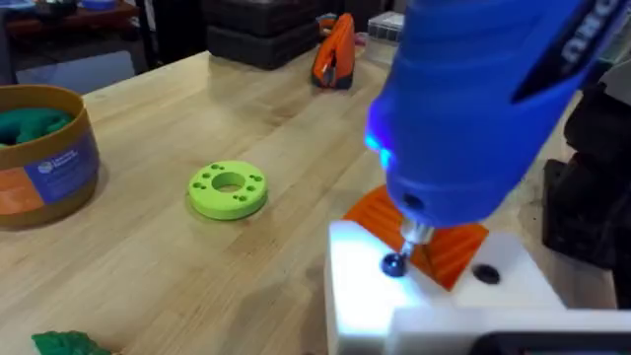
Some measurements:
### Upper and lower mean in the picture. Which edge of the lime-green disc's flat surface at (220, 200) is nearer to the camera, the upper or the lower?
The lower edge.

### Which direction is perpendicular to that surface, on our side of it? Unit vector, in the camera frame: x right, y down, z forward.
x=0.08, y=-0.78, z=-0.62

